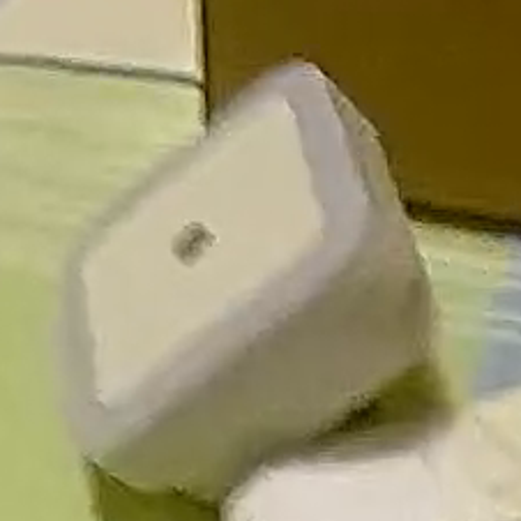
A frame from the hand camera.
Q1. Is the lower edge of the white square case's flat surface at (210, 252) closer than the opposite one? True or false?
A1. true

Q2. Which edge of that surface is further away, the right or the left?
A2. left

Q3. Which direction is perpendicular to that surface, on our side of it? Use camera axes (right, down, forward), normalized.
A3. [-0.63, -0.57, -0.52]

